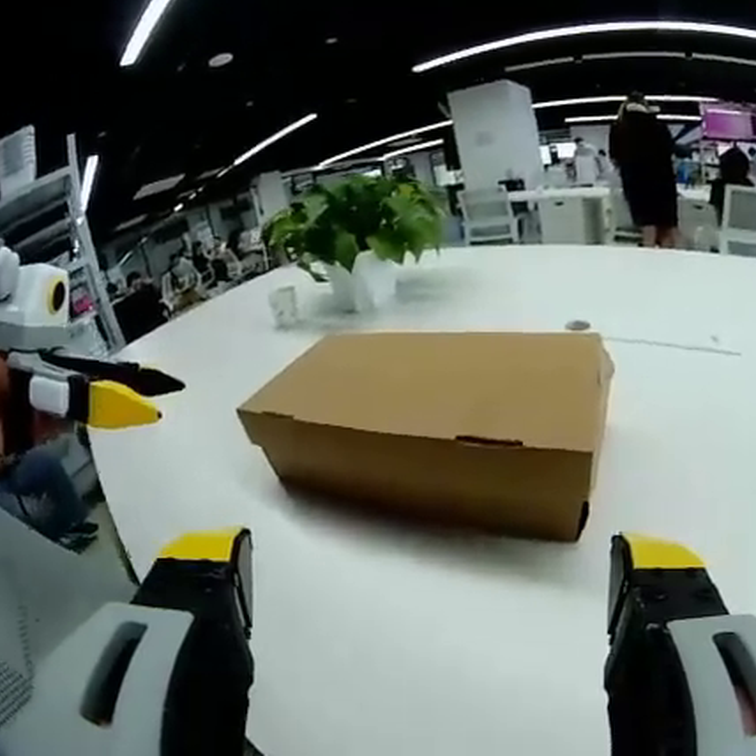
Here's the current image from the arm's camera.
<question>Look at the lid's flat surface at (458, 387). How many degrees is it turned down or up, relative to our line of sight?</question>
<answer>Up by 58°.</answer>
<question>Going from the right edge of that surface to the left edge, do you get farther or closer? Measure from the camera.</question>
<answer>Farther.</answer>
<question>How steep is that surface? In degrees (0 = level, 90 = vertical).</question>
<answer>0°.</answer>
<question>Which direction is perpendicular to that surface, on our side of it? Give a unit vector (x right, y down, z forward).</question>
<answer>x=-0.25, y=-0.85, z=-0.45</answer>
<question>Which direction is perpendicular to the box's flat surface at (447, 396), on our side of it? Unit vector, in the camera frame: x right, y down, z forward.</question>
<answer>x=-0.25, y=-0.86, z=-0.45</answer>
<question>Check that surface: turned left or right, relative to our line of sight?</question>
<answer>Left.</answer>
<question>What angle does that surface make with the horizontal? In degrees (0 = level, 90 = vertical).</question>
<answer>0°.</answer>
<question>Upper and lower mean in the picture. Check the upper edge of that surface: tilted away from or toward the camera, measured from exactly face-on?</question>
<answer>Away.</answer>
